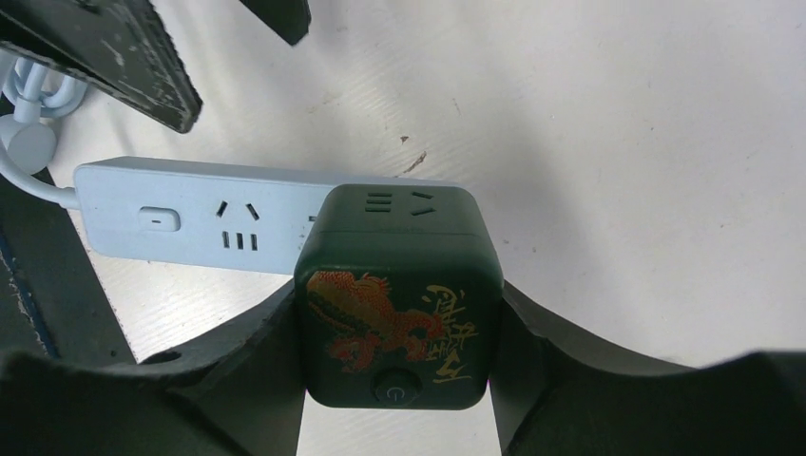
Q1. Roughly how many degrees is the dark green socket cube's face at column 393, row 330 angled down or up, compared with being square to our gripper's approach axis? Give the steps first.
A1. Normal (right, down, forward): (-0.02, 0.35, -0.94)
Fingers: (0.00, -0.77, 0.64)
Result: 30 degrees up

